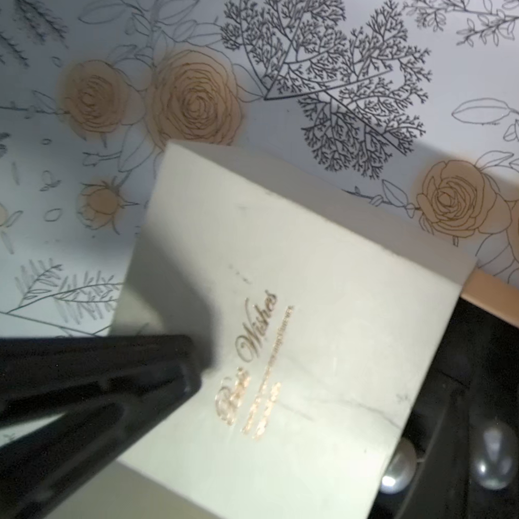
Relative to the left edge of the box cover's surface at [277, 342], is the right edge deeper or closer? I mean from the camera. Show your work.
Normal (right, down, forward): (-0.60, 0.17, -0.78)
Result: Closer
